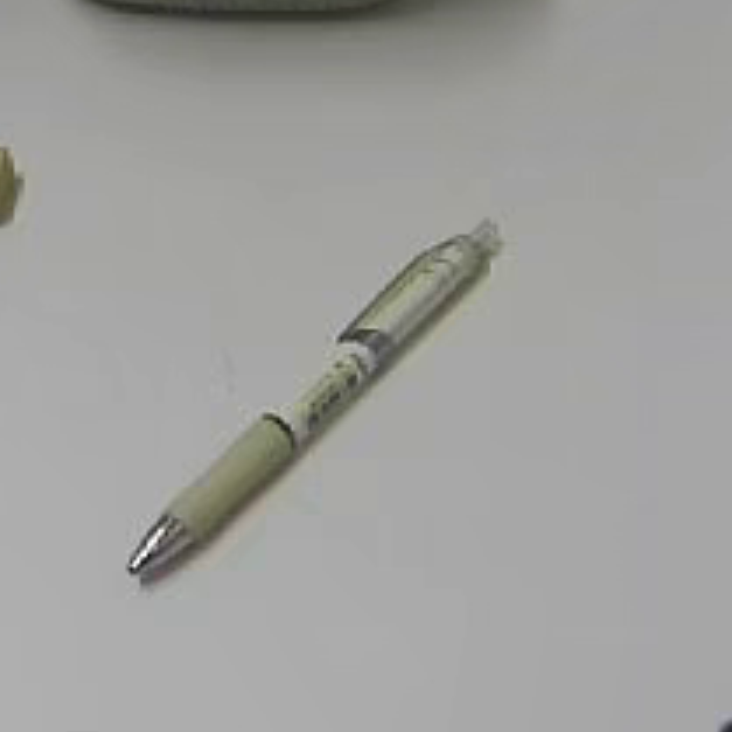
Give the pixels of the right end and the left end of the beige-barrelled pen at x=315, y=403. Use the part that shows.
x=493, y=227 and x=135, y=580
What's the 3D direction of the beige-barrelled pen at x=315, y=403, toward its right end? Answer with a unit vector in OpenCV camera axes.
(0.61, -0.60, 0.52)
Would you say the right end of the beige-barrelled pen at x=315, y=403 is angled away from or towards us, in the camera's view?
away from us
